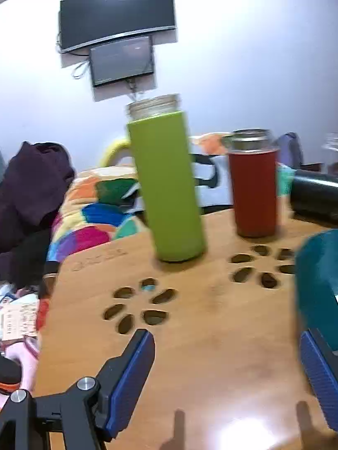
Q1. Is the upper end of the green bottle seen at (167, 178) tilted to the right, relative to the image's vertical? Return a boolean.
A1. False

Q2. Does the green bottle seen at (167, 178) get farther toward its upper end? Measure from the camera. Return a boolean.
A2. False

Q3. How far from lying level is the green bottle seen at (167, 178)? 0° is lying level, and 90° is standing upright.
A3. 89°.

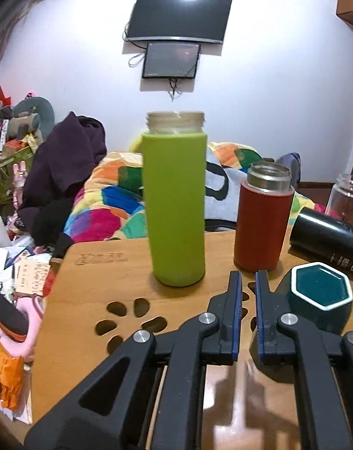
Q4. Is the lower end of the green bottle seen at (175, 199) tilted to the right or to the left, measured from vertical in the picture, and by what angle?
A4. 1° to the right.

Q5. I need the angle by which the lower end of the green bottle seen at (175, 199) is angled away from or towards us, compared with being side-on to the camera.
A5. 27° away from us.

